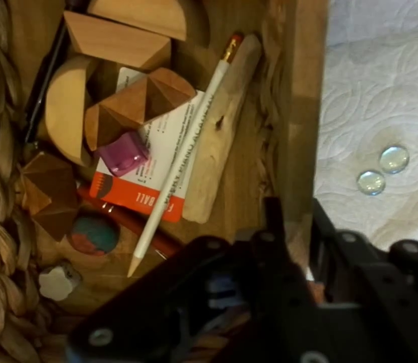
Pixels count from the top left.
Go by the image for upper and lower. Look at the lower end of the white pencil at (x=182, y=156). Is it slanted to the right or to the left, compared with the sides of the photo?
to the left
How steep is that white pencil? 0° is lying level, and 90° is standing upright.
7 degrees
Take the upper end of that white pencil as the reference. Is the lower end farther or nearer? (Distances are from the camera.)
farther
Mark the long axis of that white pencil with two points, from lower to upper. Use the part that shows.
(x=128, y=277) and (x=237, y=33)
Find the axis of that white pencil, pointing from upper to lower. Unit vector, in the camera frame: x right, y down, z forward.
x=-0.41, y=0.88, z=0.24
